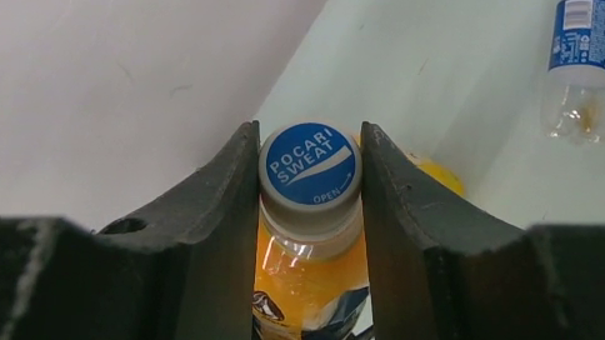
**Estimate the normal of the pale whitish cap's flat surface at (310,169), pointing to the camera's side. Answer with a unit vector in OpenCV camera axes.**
x=-0.03, y=-0.33, z=-0.94

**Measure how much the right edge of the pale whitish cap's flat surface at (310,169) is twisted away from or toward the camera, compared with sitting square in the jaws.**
0 degrees

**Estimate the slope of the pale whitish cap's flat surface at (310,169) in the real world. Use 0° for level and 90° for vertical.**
39 degrees

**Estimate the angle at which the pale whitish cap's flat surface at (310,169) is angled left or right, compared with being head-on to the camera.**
Left by 1 degree

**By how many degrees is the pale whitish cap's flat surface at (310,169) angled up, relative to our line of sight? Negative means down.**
19

